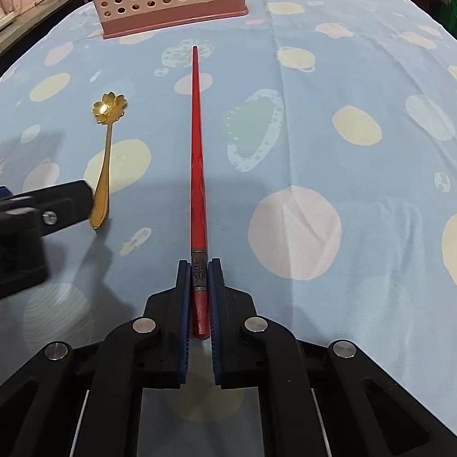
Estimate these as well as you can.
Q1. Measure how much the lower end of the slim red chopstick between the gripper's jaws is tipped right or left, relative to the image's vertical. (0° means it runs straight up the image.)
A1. Right by 1°.

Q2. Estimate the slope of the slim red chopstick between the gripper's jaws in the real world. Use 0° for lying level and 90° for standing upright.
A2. 2°.

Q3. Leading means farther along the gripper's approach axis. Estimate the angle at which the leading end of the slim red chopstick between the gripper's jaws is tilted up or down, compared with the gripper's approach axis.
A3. Up by 40°.

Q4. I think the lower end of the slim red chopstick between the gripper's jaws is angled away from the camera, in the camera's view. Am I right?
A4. No.

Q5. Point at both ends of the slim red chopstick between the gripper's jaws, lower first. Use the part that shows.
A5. x=201, y=339 and x=194, y=46

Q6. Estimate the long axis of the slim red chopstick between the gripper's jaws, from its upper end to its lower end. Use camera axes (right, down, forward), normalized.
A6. [0.08, 0.87, -0.49]

